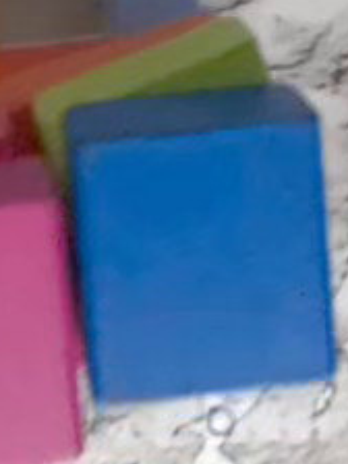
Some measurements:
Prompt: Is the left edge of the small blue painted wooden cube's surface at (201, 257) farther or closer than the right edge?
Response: Closer.

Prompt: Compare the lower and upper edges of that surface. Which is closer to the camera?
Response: The upper edge.

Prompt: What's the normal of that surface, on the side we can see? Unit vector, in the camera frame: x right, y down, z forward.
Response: [0.15, 0.33, -0.93]

